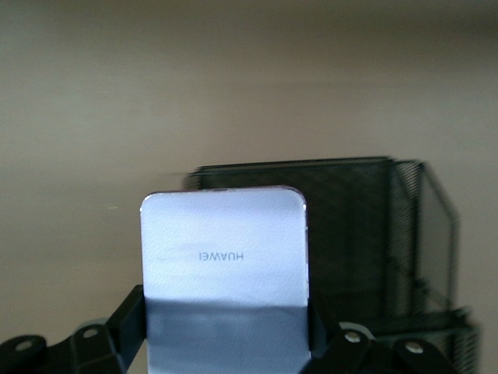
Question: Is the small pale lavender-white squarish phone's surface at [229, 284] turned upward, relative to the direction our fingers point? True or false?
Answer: true

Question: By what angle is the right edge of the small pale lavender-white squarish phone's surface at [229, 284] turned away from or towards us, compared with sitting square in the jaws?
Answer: 5 degrees towards us

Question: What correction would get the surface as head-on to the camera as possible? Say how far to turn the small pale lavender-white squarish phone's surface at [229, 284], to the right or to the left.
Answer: turn it 9 degrees to the right

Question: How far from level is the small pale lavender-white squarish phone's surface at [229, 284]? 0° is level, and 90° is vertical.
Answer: 13 degrees

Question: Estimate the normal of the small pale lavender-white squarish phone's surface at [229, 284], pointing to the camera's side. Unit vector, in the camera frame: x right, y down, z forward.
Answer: [-0.09, -0.05, -1.00]

